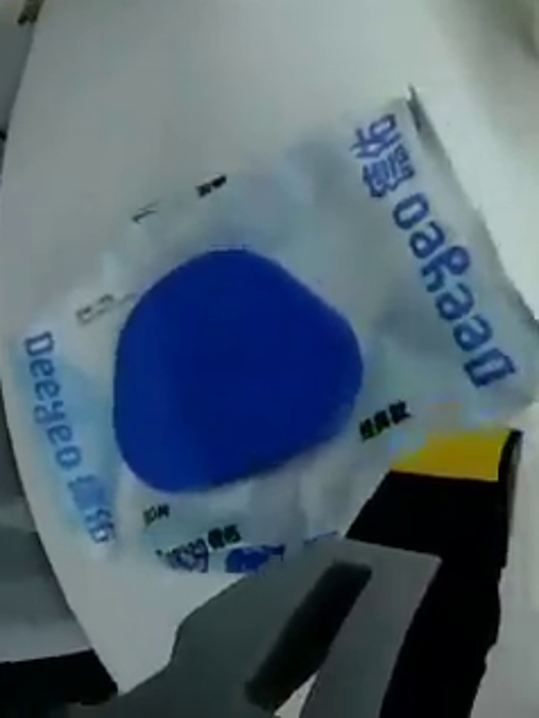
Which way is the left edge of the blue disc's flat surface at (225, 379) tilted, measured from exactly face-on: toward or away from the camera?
Away.
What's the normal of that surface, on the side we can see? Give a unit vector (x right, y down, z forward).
[-0.47, -0.02, -0.88]
